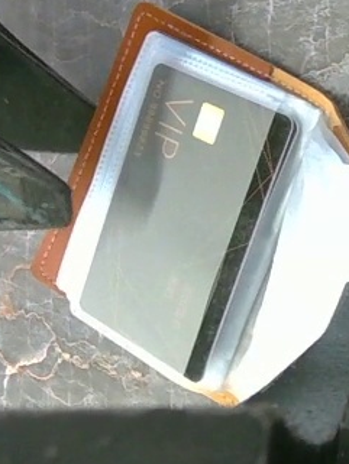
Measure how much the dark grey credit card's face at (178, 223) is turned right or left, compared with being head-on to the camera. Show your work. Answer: Normal (right, down, forward): [-0.68, 0.00, -0.74]
Result: 42 degrees left
